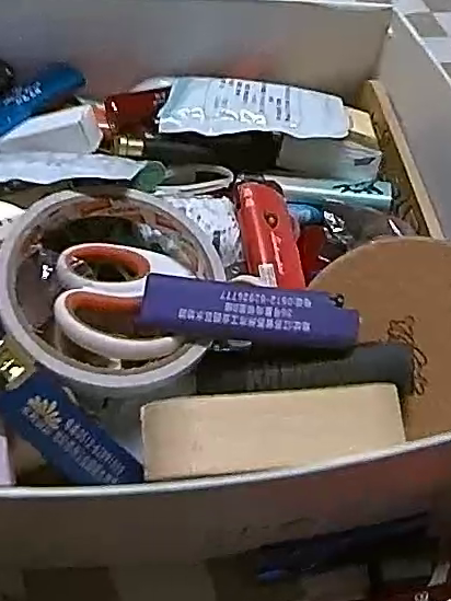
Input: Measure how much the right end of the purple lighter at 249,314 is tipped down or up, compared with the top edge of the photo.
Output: 6° down
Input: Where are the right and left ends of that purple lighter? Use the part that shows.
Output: 359,325 and 139,300
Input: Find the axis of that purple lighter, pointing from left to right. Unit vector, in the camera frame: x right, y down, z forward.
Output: (0.99, 0.12, -0.01)
